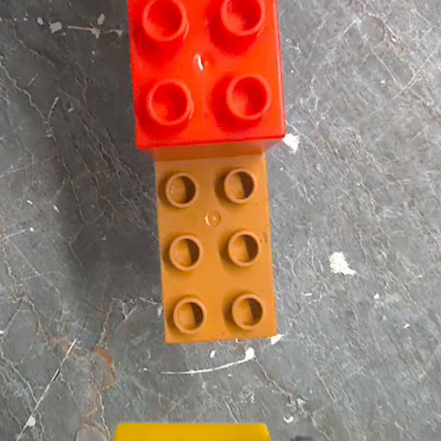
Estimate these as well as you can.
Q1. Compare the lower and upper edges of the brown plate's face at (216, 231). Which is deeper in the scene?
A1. the lower edge

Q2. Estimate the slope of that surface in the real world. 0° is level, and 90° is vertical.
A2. 10 deg

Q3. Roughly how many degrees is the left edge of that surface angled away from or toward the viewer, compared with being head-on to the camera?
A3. 1 deg toward the viewer

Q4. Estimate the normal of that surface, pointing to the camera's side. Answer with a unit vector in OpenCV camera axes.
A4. (0.02, 0.13, -0.99)

